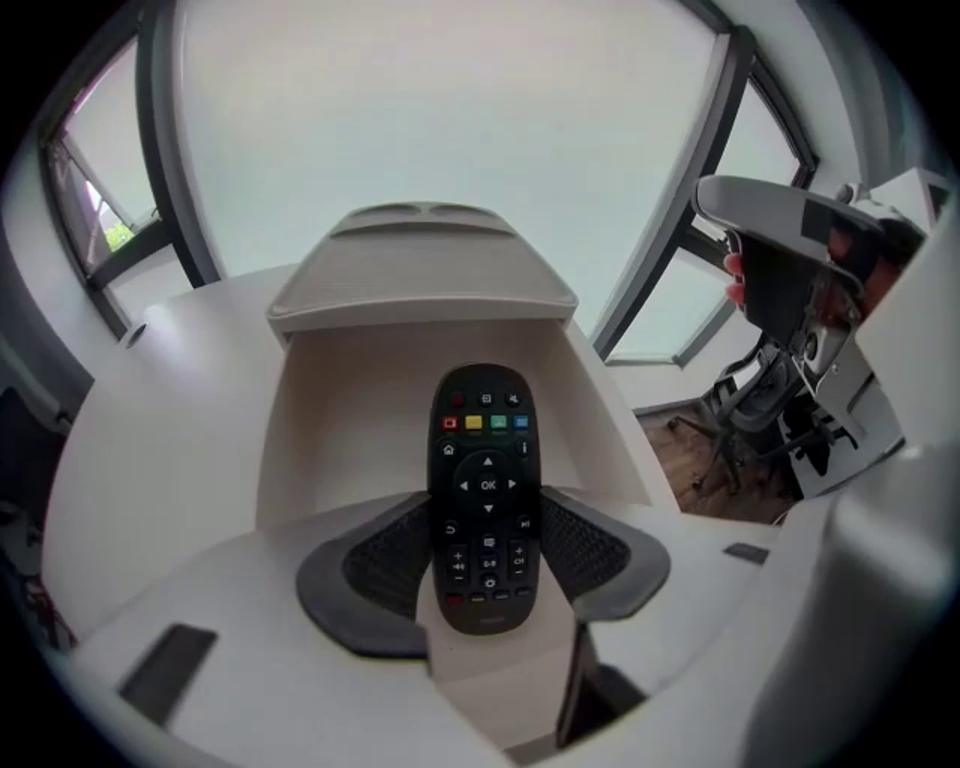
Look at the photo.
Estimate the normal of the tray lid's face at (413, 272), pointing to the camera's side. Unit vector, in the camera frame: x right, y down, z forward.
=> [0.14, -0.55, -0.82]
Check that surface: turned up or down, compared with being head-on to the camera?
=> up
